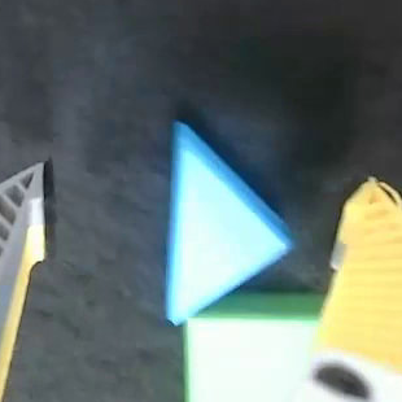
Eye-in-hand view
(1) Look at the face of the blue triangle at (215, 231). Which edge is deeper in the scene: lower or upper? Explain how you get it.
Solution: Normal (right, down, forward): (0.05, 0.51, -0.86)
Result: Lower.
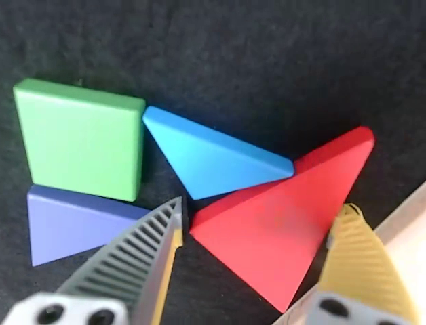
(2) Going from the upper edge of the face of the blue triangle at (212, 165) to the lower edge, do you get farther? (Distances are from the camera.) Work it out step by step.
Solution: Normal (right, down, forward): (-0.07, 0.65, -0.76)
Result: Yes.
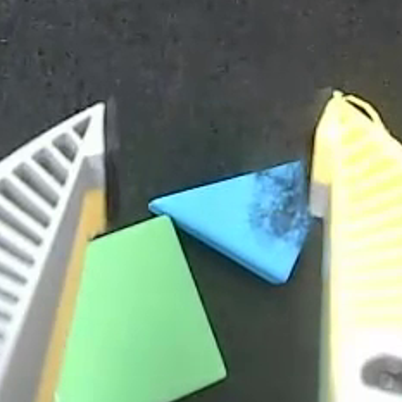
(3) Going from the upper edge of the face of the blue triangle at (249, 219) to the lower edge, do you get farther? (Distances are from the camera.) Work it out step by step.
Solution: Normal (right, down, forward): (0.21, -0.19, -0.96)
Result: No.
